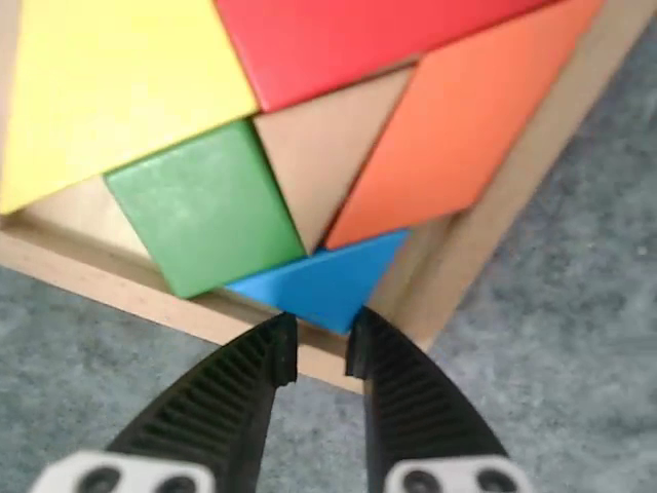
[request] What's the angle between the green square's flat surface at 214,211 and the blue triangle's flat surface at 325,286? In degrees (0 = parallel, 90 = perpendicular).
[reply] 6 degrees
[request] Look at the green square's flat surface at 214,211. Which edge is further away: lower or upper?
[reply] the lower edge
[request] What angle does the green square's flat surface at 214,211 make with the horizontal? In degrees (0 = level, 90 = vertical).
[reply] 3 degrees
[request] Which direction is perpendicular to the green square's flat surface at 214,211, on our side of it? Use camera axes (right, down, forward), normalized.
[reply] (-0.01, 0.45, -0.89)
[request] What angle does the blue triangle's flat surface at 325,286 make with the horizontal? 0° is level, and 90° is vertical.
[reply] 8 degrees
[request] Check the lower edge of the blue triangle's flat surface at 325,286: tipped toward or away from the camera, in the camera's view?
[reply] away from the camera
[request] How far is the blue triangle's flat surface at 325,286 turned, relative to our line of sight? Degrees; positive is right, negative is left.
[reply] 2
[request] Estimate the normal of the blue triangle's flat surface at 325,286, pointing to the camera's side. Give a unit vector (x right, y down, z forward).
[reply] (0.03, 0.53, -0.85)
